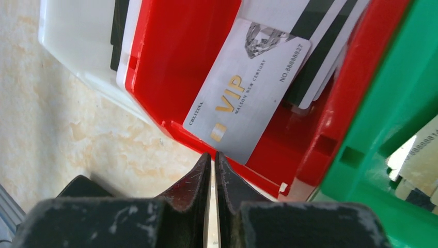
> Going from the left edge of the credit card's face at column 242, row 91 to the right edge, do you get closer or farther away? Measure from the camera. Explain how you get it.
Normal (right, down, forward): (-0.39, -0.11, -0.91)
Result: Closer
